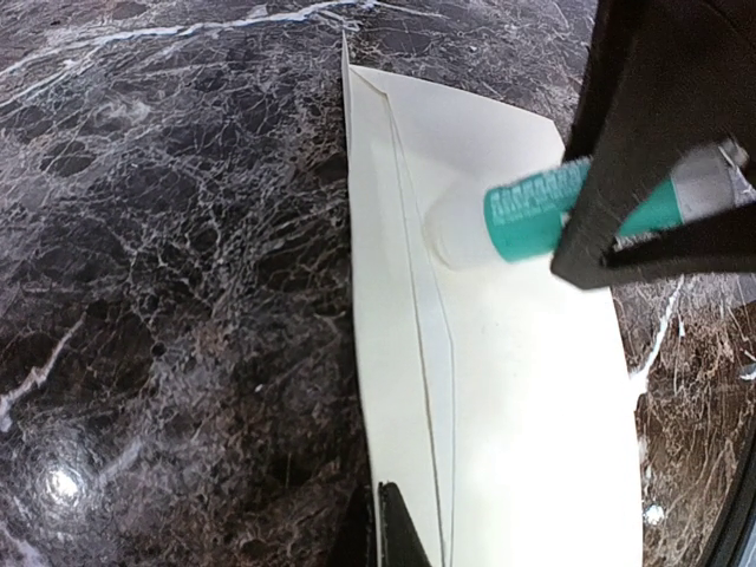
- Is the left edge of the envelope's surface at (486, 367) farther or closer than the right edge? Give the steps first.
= Normal (right, down, forward): (0.32, -0.33, -0.89)
Result: Closer.
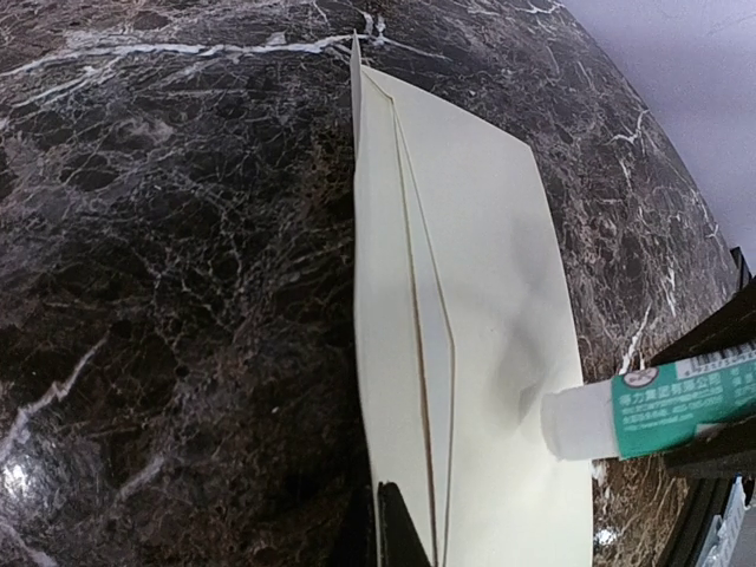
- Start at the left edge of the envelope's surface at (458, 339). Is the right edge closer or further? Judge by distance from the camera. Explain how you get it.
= Normal (right, down, forward): (0.44, -0.34, -0.83)
Result: Further.
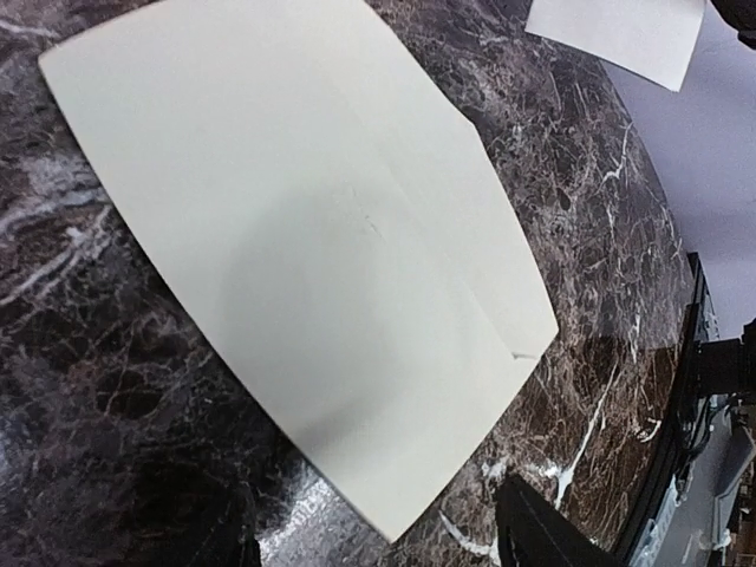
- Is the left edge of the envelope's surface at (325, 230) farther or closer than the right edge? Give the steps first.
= Normal (right, down, forward): (0.55, -0.18, -0.82)
Result: Closer.
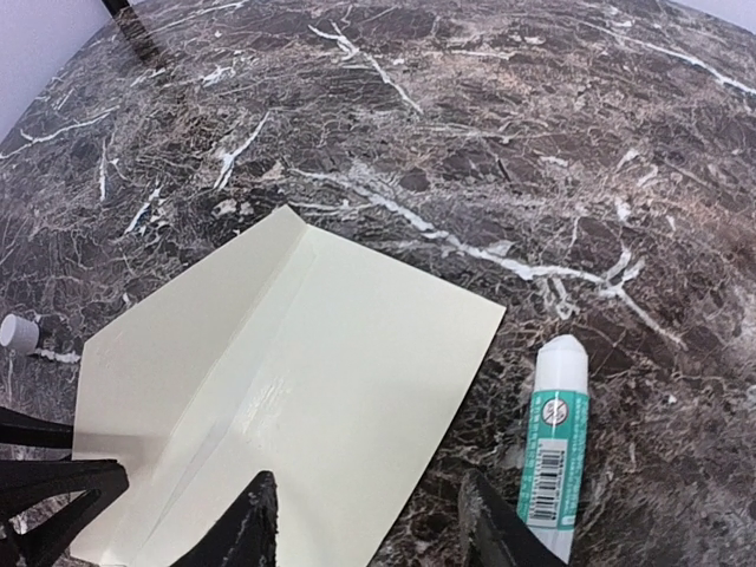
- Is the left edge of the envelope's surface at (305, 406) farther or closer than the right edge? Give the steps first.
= Normal (right, down, forward): (-0.15, -0.43, -0.89)
Result: Farther.
